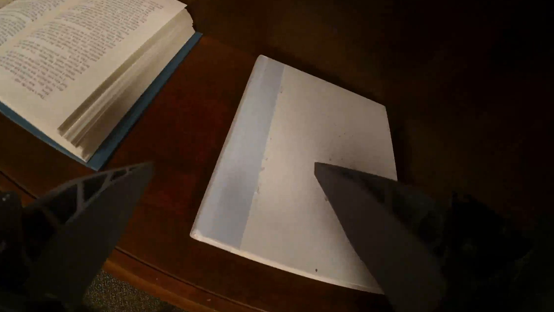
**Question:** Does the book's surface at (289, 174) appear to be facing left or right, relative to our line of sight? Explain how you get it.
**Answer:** Normal (right, down, forward): (0.37, -0.45, -0.81)
Result: Right.

